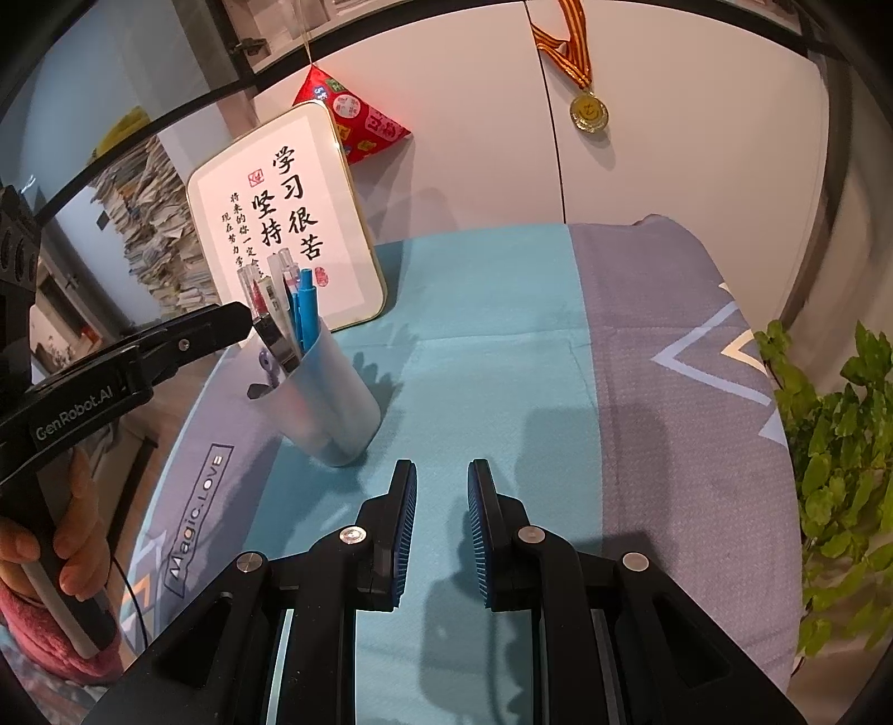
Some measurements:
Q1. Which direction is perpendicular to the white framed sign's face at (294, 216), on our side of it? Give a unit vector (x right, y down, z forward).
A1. x=-0.04, y=0.40, z=-0.92

